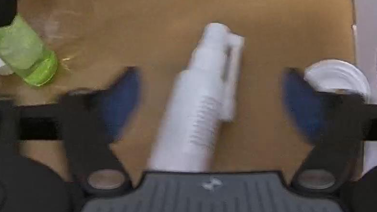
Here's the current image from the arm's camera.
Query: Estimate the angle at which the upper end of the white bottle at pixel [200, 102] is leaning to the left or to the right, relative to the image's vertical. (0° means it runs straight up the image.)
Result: Right by 20°
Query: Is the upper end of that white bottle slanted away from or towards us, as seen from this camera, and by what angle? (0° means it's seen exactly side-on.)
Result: Away by 24°
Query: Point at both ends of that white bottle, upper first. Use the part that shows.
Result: [227, 26] and [172, 177]
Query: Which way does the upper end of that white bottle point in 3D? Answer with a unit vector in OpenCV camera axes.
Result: x=0.33, y=-0.87, z=0.37
